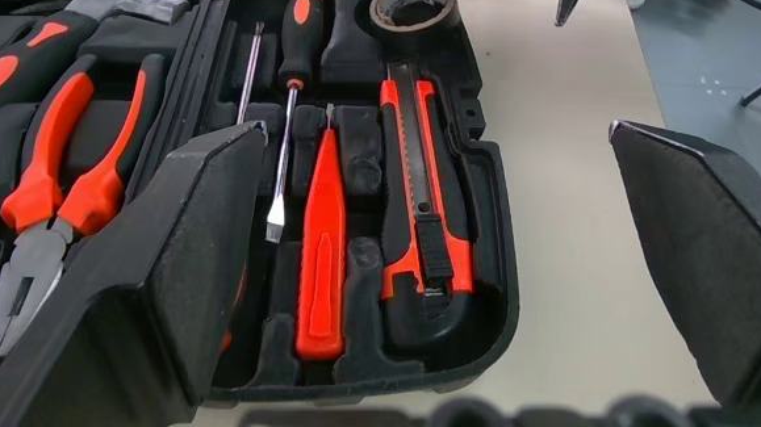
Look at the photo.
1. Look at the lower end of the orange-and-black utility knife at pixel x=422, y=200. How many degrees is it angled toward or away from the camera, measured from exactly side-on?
34 degrees toward
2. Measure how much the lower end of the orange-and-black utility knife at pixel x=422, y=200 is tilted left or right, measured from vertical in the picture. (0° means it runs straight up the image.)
6 degrees right
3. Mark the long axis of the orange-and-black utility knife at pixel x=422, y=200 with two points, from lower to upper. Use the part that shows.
x=437, y=349 and x=408, y=63
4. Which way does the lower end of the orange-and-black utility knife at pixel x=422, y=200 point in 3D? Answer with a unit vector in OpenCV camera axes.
[0.04, 0.86, -0.51]
